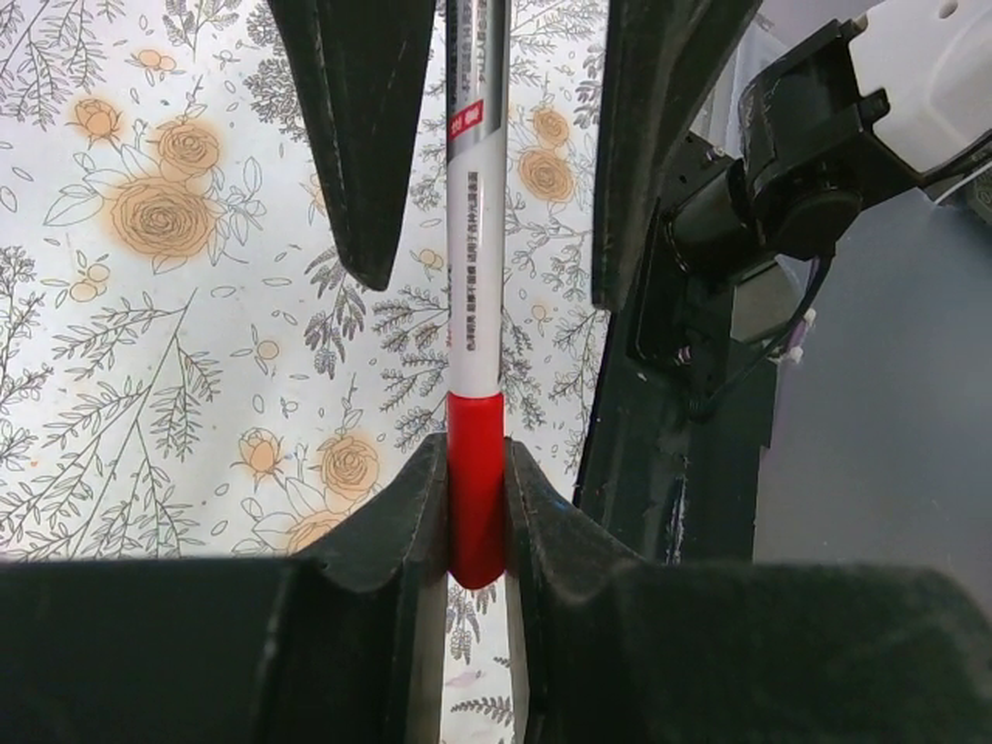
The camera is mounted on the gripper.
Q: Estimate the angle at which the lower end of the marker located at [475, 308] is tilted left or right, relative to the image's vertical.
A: 0°
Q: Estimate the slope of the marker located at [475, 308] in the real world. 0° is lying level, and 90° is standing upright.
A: 35°
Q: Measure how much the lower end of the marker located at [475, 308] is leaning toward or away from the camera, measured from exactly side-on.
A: away from the camera by 15°
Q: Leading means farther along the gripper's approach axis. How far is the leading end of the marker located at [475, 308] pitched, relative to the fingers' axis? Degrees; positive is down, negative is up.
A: -59
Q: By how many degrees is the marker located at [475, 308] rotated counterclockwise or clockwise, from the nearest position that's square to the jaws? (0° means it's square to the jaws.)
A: 0°
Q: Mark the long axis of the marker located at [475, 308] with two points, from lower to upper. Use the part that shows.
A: [475, 588] and [476, 0]
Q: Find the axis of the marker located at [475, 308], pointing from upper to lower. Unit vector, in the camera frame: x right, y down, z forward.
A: (-0.01, 0.95, 0.31)
